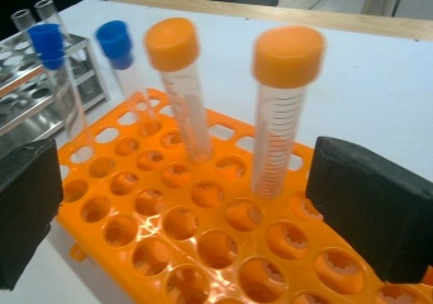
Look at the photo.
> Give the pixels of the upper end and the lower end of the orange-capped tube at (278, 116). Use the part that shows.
(292, 26) and (264, 198)
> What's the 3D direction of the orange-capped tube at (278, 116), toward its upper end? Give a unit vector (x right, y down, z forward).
(-0.05, -0.62, -0.78)
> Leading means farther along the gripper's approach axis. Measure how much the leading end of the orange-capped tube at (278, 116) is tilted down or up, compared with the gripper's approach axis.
57° down.
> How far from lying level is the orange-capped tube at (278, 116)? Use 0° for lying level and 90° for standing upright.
85°.
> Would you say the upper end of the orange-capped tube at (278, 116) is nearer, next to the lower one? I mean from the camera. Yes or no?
Yes.
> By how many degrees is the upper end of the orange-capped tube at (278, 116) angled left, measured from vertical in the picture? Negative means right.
-9
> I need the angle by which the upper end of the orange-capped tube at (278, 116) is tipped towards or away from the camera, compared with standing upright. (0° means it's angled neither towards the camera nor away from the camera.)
4° towards.
